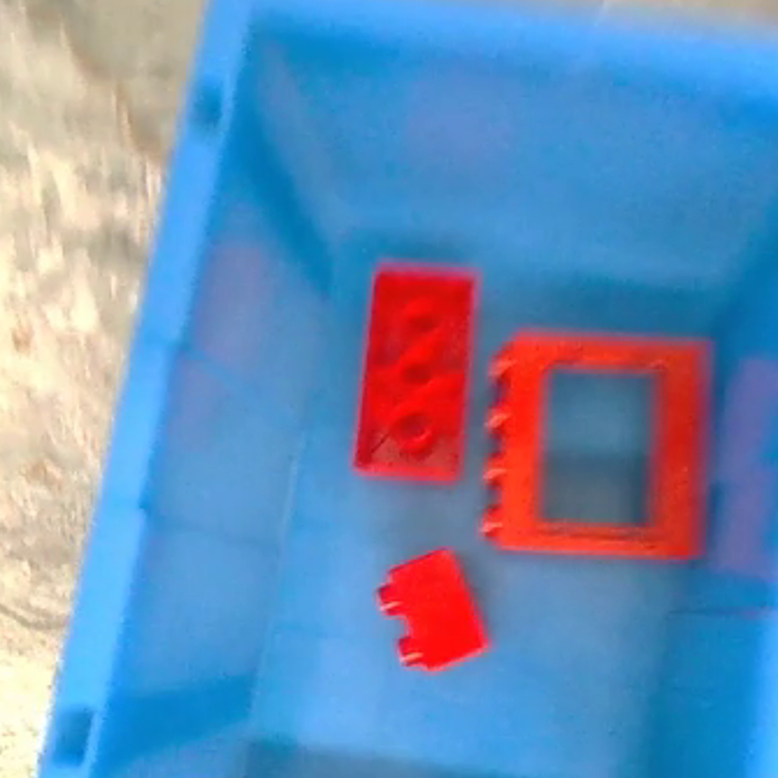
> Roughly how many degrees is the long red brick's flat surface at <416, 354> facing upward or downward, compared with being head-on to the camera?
15 degrees upward
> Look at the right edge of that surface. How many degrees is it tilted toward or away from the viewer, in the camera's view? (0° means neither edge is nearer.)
6 degrees toward the viewer
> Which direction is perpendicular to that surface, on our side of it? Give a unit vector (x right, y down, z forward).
[-0.14, -0.22, -0.97]
